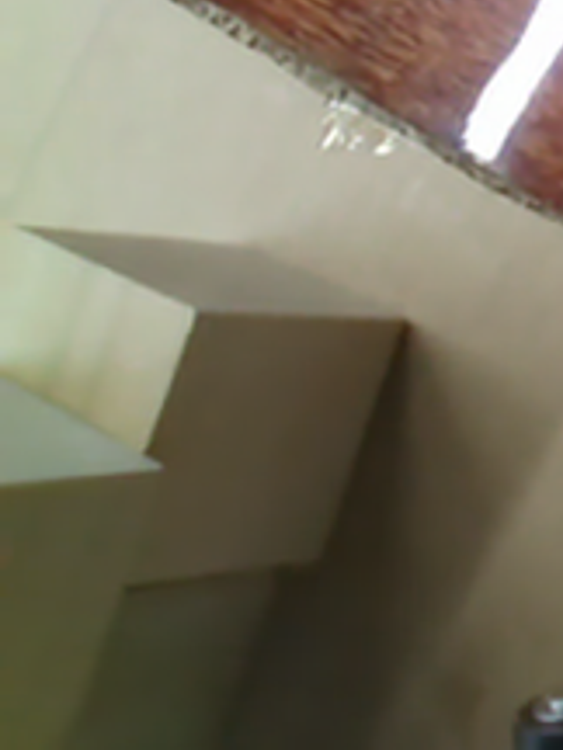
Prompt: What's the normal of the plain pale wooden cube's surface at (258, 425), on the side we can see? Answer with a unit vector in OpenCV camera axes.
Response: (0.67, 0.36, -0.65)

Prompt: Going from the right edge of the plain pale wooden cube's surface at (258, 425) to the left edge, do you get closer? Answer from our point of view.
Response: Yes.

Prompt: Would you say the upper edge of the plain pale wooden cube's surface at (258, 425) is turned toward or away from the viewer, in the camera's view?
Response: Toward.

